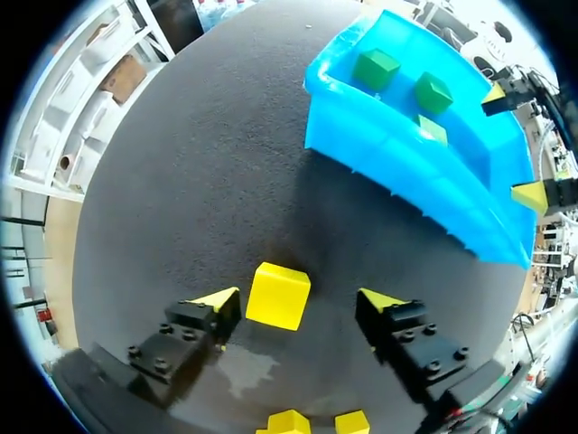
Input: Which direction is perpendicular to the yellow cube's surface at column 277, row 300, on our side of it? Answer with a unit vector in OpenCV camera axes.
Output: (0.03, -0.12, -0.99)
